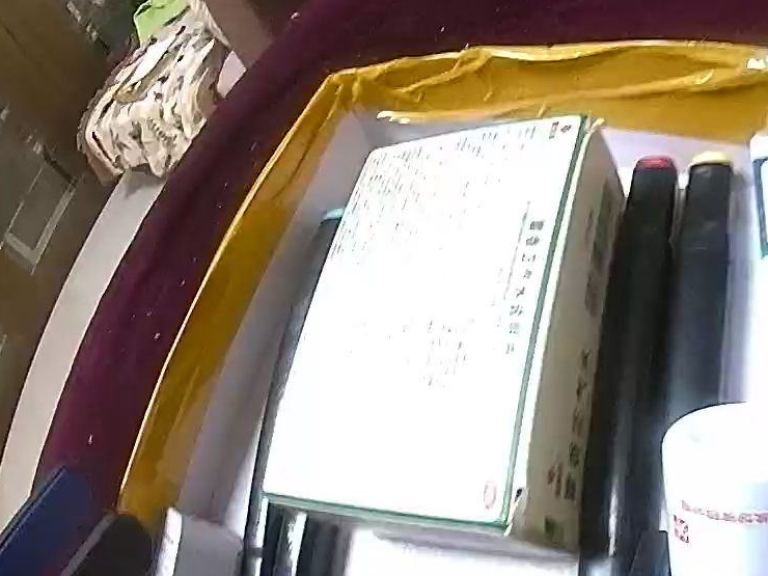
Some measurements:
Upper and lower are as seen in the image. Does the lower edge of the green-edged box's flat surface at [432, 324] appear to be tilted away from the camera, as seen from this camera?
No
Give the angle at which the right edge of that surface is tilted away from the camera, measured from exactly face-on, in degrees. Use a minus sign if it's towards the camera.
-34
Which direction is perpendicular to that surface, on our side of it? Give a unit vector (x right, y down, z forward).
x=-0.56, y=-0.49, z=-0.67
